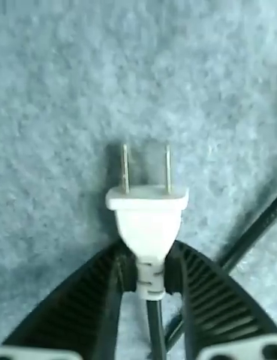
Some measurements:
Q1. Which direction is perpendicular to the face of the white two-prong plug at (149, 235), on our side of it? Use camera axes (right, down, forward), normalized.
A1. (-0.12, 0.48, -0.87)

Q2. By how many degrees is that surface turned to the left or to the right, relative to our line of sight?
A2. 6° left.

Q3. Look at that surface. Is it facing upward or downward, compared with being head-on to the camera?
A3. Down.

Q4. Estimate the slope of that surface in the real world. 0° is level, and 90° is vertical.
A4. 6°.

